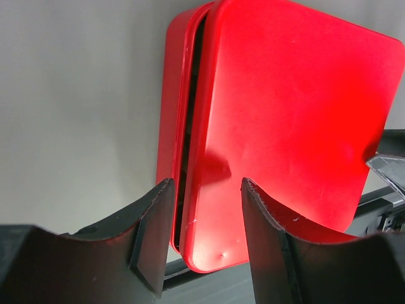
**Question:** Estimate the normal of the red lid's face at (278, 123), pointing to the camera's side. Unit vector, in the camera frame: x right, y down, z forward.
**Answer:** [0.40, 0.31, -0.86]

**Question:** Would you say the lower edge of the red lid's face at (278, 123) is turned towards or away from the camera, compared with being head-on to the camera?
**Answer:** away

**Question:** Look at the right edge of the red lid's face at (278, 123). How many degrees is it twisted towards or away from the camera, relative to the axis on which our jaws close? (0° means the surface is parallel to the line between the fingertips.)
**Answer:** away by 25 degrees

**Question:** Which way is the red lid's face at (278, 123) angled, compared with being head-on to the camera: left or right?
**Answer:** right

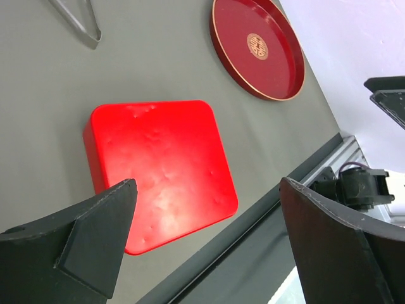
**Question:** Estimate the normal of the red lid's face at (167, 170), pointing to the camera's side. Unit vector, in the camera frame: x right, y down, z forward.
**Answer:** [0.54, -0.25, -0.80]

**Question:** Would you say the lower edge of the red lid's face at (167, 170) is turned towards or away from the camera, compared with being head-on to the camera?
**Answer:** towards

